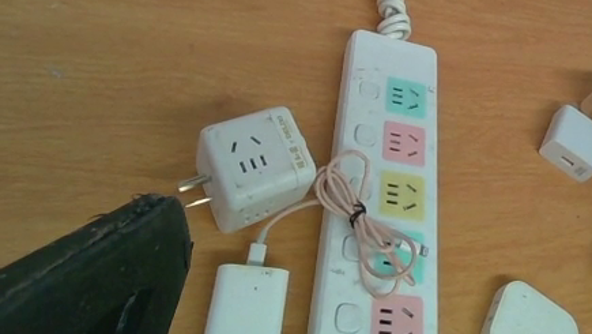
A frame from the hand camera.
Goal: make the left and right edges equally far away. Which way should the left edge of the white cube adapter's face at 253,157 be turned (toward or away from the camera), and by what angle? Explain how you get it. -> Normal (right, down, forward): (0.18, -0.39, -0.90)
Result: turn it away from the camera by 7 degrees
